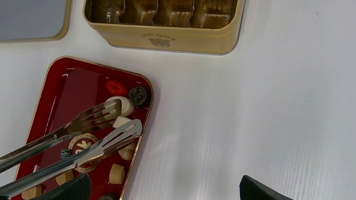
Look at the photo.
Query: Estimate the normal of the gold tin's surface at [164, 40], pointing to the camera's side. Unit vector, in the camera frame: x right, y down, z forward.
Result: x=-0.20, y=0.95, z=-0.22
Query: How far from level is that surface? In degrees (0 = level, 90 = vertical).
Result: 88 degrees
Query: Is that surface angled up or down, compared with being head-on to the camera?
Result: Down
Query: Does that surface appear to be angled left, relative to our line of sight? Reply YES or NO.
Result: YES
